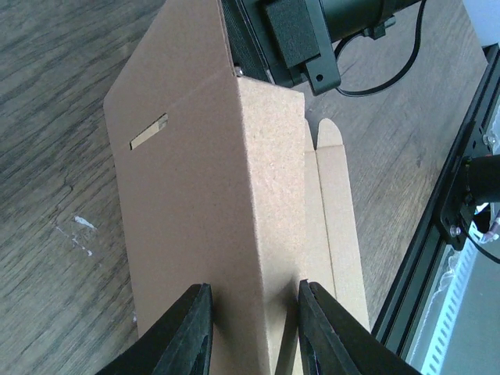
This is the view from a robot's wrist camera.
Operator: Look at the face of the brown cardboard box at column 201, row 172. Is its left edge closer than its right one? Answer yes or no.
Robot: No.
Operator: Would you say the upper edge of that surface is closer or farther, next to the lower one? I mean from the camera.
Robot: Closer.
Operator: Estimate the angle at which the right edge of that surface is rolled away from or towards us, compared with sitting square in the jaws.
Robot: Towards by 51 degrees.
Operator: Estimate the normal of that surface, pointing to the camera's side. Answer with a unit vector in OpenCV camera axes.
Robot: [-0.79, 0.11, -0.61]
